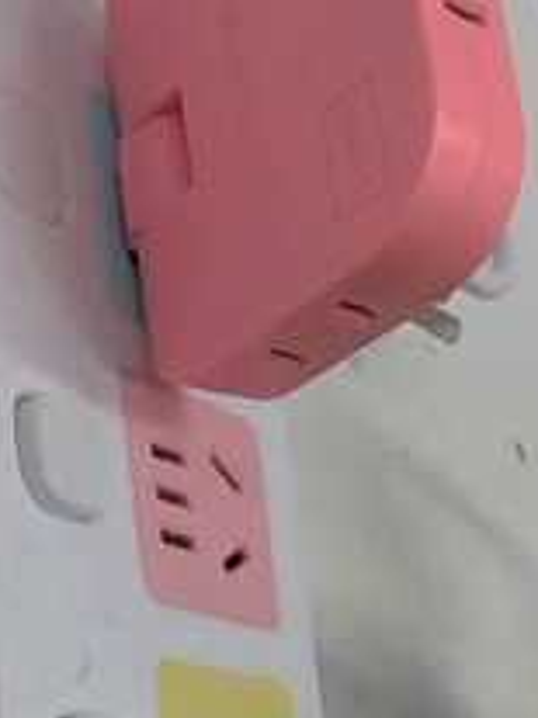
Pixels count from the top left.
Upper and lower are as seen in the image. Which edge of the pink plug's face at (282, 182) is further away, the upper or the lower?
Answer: the upper edge
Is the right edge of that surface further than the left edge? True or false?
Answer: false
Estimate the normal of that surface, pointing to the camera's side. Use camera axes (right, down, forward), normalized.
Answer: x=-0.67, y=-0.15, z=-0.73
